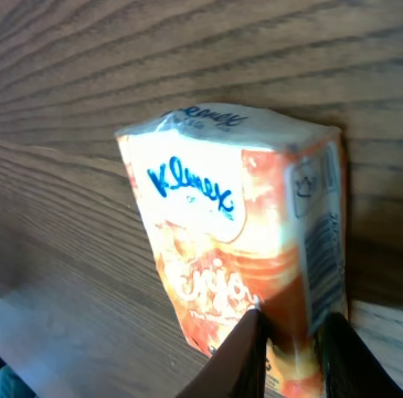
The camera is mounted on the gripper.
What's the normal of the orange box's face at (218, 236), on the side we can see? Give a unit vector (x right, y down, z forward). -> [-0.73, 0.37, -0.58]
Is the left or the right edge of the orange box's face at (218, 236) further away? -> the left edge
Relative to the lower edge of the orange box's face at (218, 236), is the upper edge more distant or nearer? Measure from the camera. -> nearer
